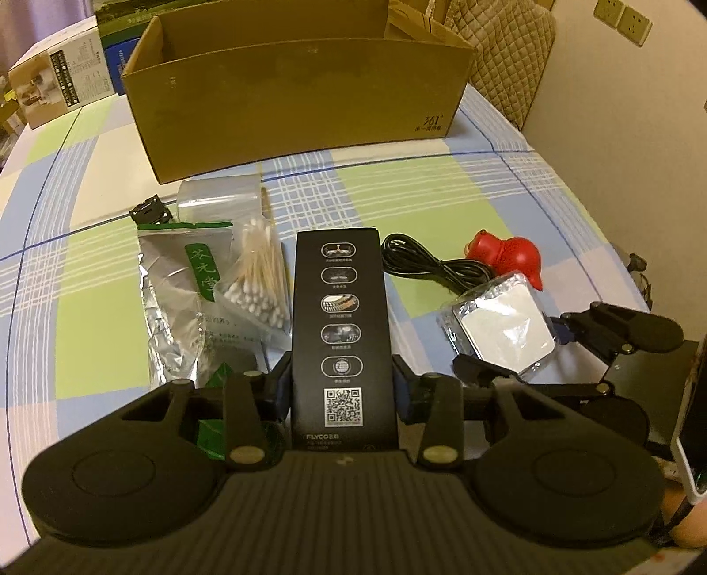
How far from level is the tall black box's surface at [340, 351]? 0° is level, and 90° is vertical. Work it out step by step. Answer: Normal (right, down, forward): (0.03, -0.49, -0.87)
Up: (0.14, -0.47, -0.87)
Result: 6 degrees
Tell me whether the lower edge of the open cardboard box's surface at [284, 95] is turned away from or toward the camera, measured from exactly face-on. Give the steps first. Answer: Normal (right, down, forward): (0.34, 0.86, -0.37)
Result: Away from the camera
